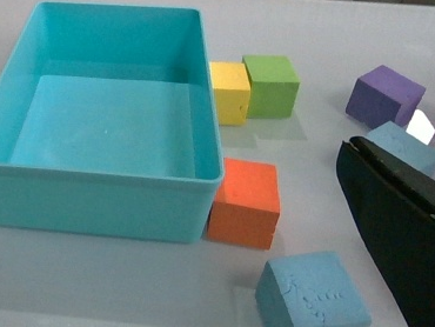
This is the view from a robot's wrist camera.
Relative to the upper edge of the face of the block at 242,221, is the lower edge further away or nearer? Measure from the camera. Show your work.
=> Normal (right, down, forward): x=-0.03, y=0.72, z=-0.69
Result: Further away.
